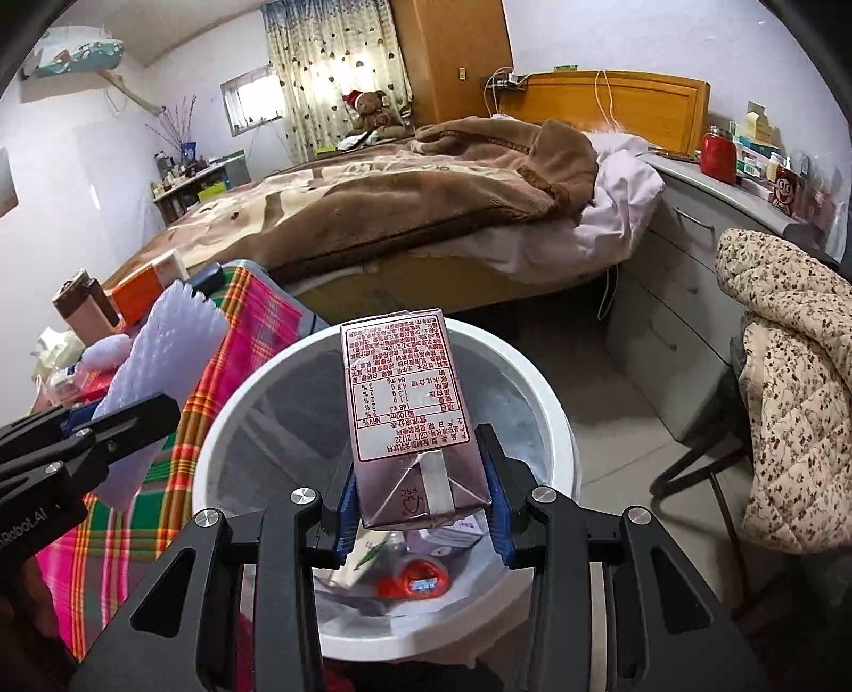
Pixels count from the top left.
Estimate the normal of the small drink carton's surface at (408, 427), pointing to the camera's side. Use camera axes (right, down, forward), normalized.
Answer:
x=-0.01, y=-0.51, z=-0.86
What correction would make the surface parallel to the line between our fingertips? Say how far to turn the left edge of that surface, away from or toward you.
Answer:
turn it toward me by 2 degrees
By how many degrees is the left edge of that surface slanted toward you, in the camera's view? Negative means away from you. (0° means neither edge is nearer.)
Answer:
-3
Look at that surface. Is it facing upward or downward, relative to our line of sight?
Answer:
upward
